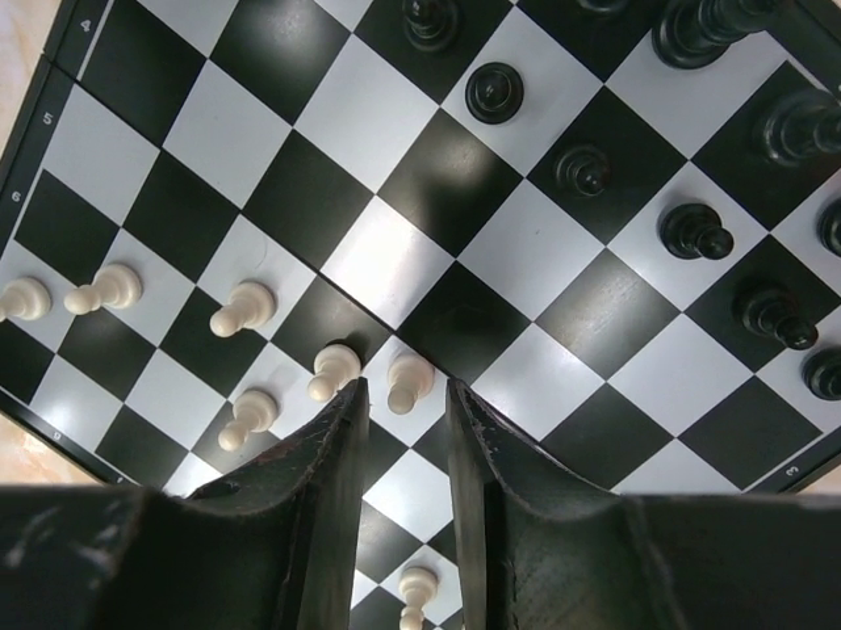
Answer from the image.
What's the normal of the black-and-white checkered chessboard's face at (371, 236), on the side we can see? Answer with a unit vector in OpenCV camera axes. x=-0.15, y=0.34, z=-0.93
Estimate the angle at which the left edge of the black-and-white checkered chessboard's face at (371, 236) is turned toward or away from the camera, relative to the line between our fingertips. 9 deg away from the camera
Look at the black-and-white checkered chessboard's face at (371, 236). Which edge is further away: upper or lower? The lower edge
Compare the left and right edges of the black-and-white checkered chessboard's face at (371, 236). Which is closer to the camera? The right edge
